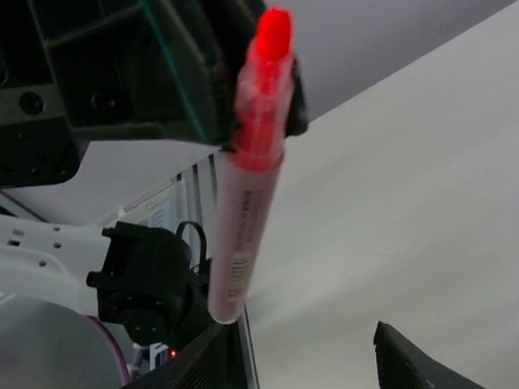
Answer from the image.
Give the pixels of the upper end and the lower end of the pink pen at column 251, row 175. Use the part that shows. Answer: column 277, row 8 and column 228, row 324
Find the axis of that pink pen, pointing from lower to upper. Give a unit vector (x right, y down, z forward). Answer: x=0.14, y=-0.72, z=-0.68
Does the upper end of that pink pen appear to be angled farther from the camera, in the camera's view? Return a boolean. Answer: false
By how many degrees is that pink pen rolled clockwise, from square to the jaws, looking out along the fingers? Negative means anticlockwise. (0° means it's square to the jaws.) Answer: 12
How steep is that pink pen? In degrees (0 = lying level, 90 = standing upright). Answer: 52 degrees
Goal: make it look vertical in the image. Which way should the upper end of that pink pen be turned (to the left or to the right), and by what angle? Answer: turn it to the left by 9 degrees
